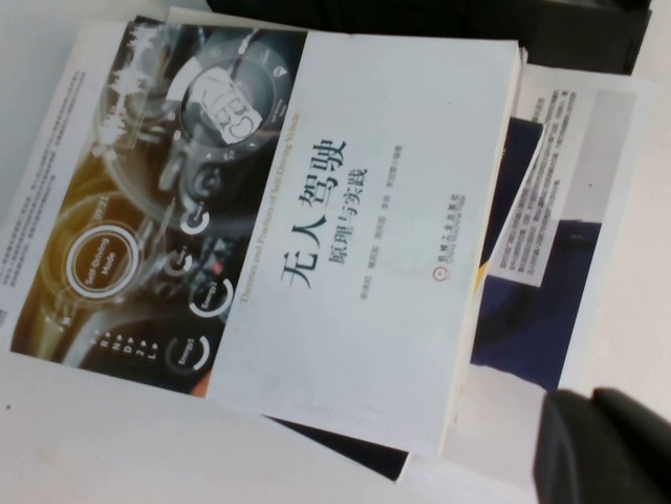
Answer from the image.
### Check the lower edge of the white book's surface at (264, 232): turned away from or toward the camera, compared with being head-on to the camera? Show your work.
Normal (right, down, forward): x=-0.24, y=-0.33, z=-0.91
Result: toward

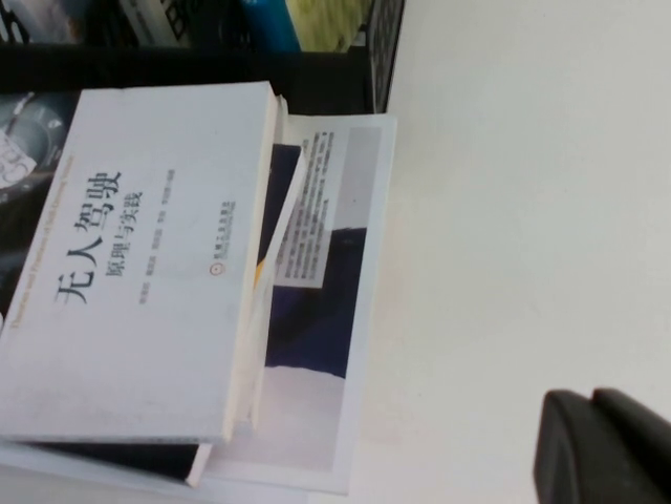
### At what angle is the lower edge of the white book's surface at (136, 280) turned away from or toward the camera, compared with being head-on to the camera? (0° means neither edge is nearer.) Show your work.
Normal (right, down, forward): x=-0.11, y=-0.53, z=-0.84
Result: 32° toward

